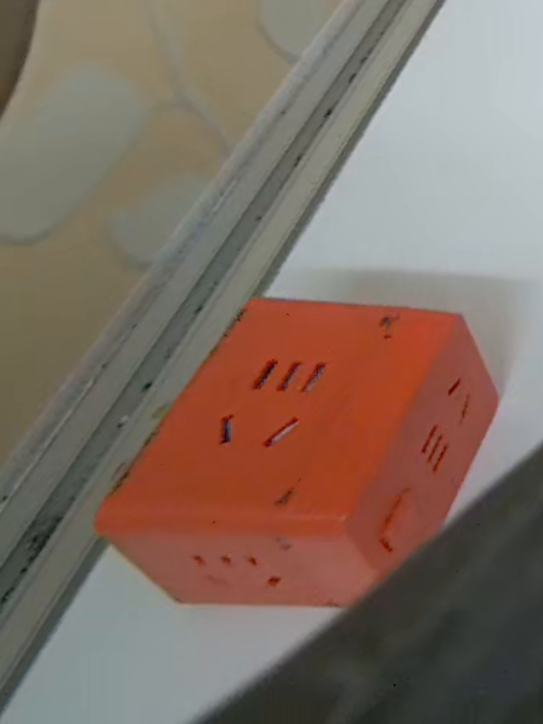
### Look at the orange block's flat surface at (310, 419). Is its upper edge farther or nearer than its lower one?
Farther.

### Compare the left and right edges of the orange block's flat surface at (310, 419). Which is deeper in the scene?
The left edge.

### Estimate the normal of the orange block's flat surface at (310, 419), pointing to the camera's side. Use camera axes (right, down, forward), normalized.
[-0.33, -0.51, -0.79]

